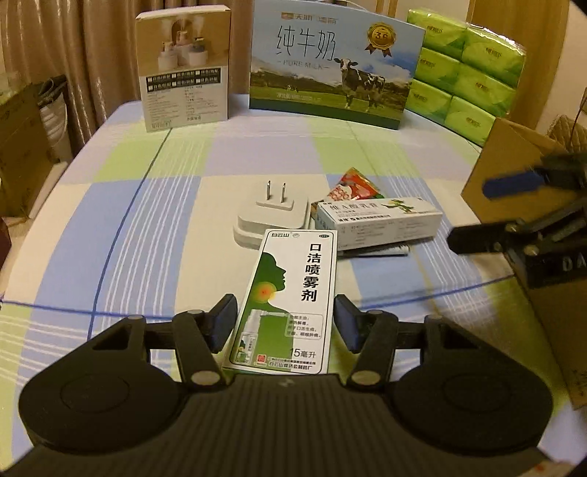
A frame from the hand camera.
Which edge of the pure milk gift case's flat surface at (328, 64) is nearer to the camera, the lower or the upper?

upper

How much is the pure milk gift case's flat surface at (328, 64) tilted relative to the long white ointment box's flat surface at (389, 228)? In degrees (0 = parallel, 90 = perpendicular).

22°

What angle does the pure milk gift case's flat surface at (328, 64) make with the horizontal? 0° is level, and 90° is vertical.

89°

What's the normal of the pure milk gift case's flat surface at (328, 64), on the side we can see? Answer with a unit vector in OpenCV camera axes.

x=-0.04, y=0.73, z=-0.68

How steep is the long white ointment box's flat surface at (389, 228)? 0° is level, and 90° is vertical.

76°

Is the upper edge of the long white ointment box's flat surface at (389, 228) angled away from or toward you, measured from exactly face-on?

toward

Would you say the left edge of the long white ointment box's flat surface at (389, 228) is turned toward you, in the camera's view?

yes

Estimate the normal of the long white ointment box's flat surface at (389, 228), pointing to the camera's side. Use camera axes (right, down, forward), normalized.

x=0.29, y=0.56, z=-0.77

